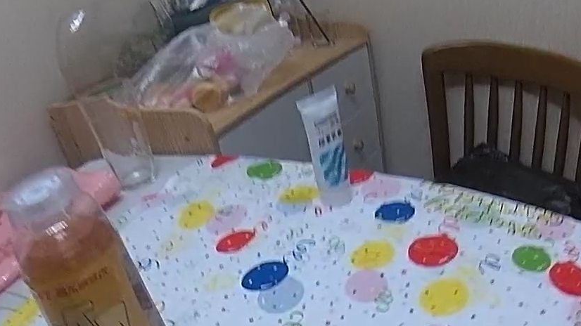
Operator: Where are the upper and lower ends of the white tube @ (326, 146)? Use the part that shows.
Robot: (314, 88) and (337, 205)
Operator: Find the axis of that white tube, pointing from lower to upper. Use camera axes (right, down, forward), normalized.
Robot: (-0.19, -0.92, -0.33)
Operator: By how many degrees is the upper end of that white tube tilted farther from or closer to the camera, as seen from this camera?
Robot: 18° closer to the camera
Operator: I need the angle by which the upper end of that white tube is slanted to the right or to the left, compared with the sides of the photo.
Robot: 11° to the left
